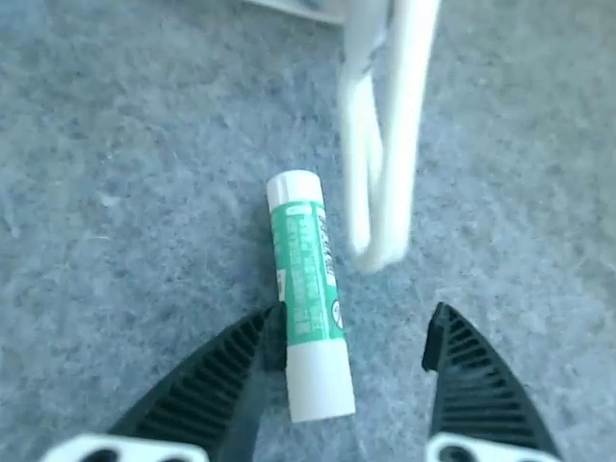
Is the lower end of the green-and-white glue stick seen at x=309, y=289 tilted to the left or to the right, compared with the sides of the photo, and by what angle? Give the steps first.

Ends: lower x=324, y=419; upper x=295, y=170
Result: 7 deg right

